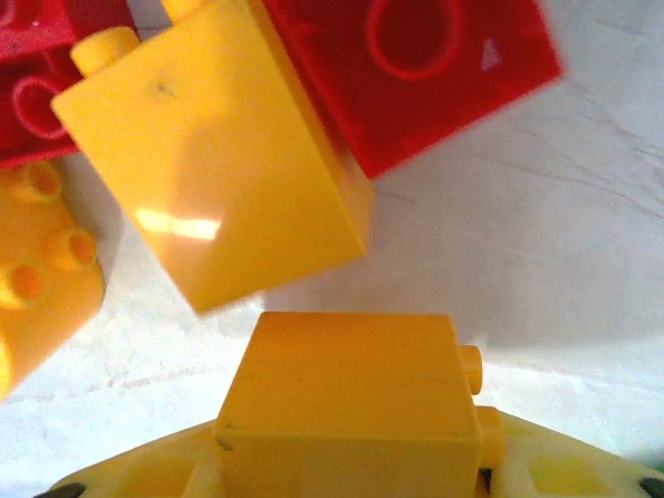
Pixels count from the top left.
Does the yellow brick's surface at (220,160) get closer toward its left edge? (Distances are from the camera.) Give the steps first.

Normal (right, down, forward): x=-0.12, y=0.40, z=-0.91
Result: no

